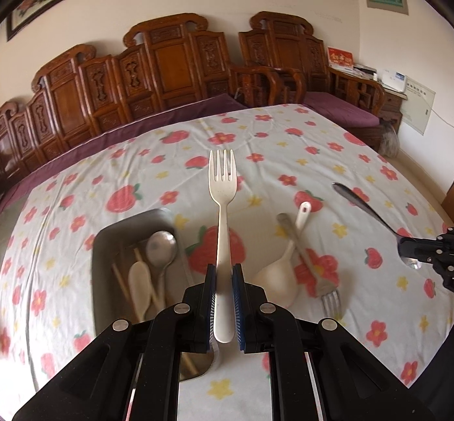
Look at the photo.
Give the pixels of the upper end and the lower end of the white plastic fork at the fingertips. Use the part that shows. column 223, row 149 and column 225, row 342
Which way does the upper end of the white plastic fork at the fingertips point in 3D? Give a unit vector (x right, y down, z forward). (-0.02, -0.80, 0.60)
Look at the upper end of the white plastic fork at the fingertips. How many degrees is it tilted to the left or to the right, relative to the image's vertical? Left by 1 deg
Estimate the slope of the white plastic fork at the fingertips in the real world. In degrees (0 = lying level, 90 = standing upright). 6 deg
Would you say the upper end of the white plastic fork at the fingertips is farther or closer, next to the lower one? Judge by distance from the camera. Farther
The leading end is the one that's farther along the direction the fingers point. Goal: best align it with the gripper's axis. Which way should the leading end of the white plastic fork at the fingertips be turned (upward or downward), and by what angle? Turn it down by 41 deg
